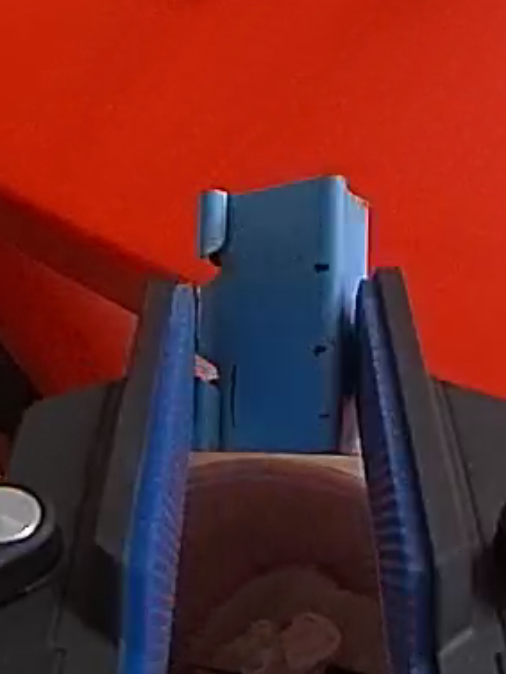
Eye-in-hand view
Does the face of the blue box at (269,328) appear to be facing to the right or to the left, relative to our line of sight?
to the left
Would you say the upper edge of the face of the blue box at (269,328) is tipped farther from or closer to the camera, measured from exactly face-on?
farther from the camera
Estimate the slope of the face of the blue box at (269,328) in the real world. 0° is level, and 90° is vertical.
17°
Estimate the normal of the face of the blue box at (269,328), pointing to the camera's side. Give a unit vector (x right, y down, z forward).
(-0.45, -0.25, -0.85)
